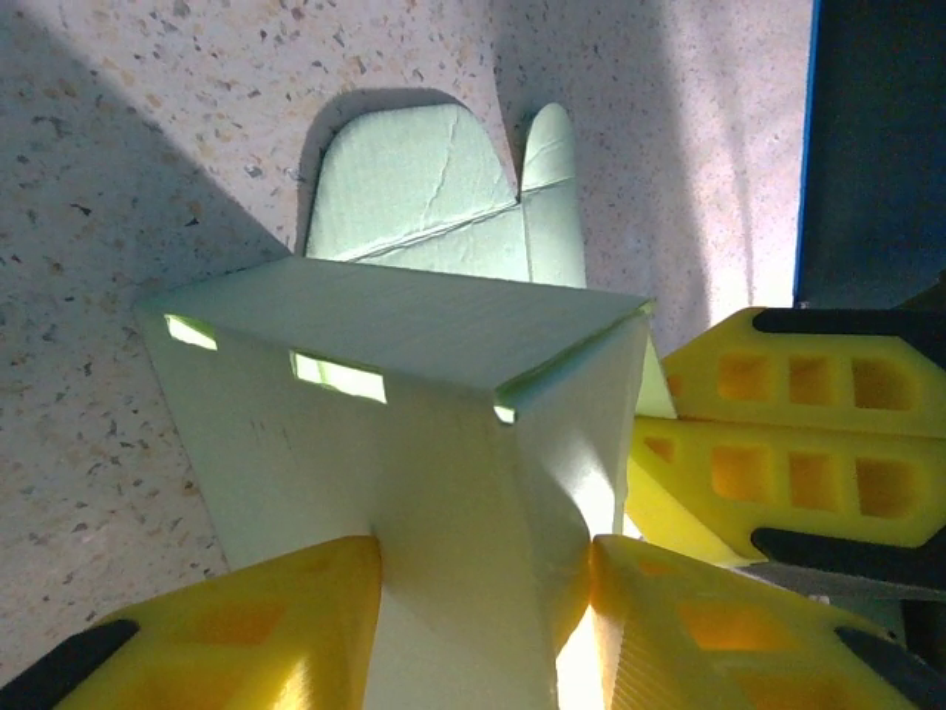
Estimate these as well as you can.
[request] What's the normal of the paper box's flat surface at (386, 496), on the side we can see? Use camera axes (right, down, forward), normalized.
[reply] x=-0.61, y=0.38, z=-0.69
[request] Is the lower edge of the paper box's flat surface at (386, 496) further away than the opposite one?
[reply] yes
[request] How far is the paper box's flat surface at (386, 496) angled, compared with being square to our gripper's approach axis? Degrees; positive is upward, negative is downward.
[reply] -1
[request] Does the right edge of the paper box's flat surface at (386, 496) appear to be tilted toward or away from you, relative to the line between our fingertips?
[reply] toward me
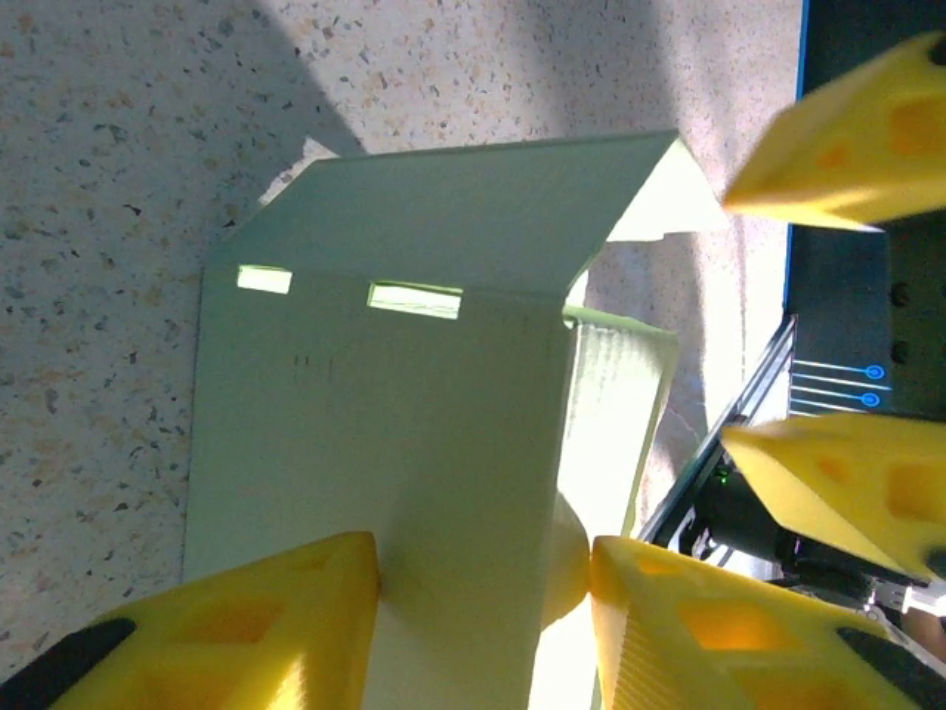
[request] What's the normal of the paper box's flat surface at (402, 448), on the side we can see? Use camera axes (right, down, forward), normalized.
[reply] x=-0.62, y=0.05, z=-0.78
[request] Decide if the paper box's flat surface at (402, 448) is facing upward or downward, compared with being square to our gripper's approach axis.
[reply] upward
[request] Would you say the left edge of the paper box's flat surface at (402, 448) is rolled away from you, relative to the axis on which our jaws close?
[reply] yes
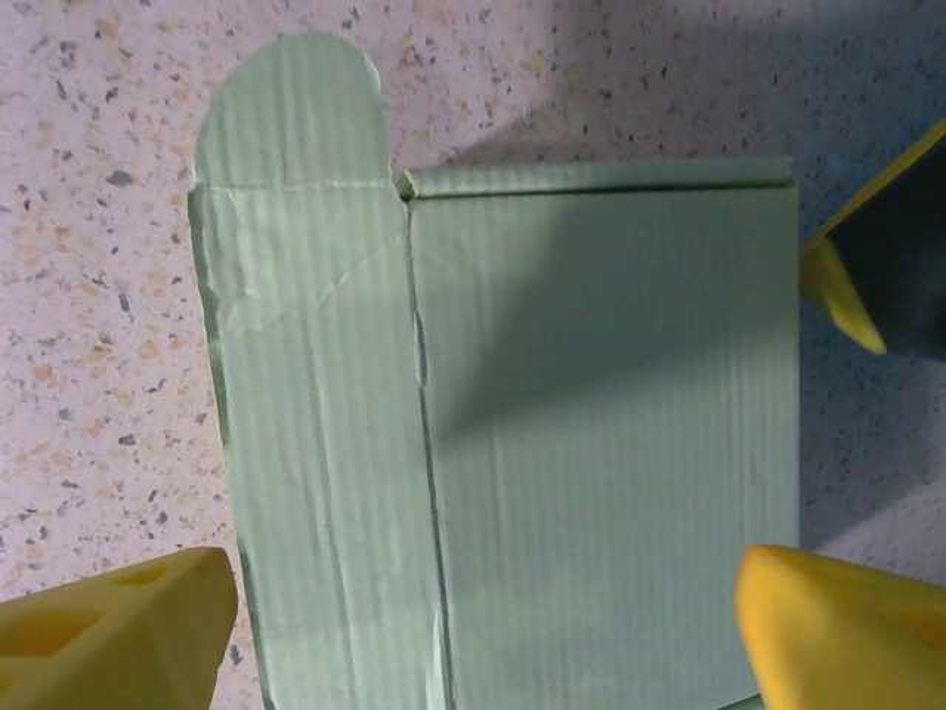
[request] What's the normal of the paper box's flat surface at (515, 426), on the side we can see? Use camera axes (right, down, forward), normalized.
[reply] x=0.31, y=0.10, z=-0.94
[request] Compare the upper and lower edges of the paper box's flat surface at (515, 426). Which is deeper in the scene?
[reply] the lower edge
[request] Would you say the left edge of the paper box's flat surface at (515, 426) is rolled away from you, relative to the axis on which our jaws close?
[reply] no
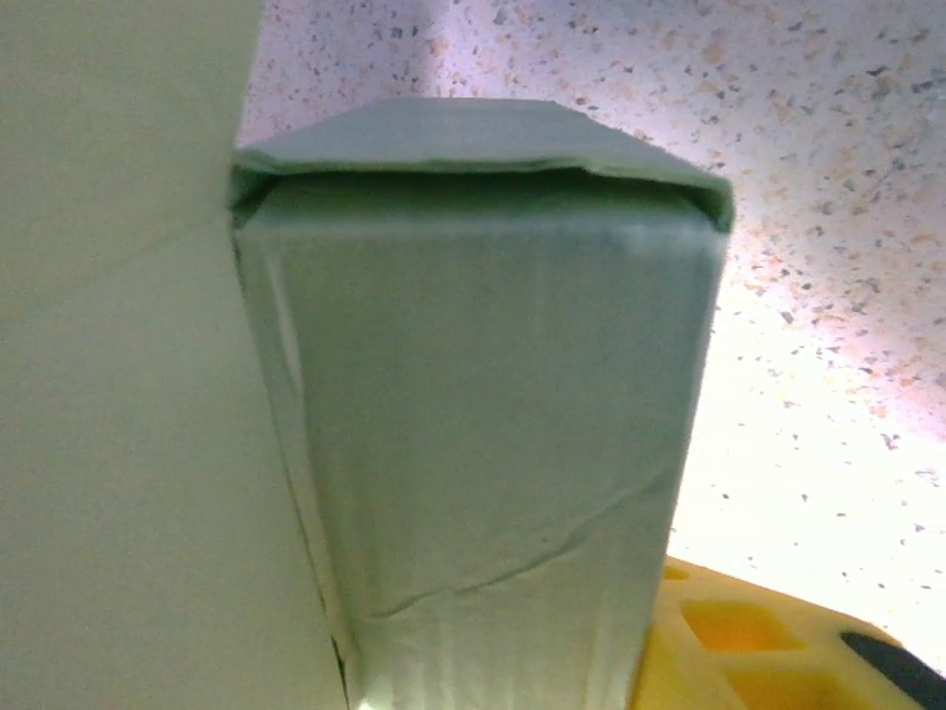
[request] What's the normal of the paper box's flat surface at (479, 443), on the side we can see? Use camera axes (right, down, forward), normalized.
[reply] x=0.01, y=0.44, z=-0.90
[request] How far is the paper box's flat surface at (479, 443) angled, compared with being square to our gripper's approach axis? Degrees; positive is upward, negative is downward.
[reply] 0
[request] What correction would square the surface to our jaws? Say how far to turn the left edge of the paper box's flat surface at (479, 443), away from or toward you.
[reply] turn it 1 degree away from me
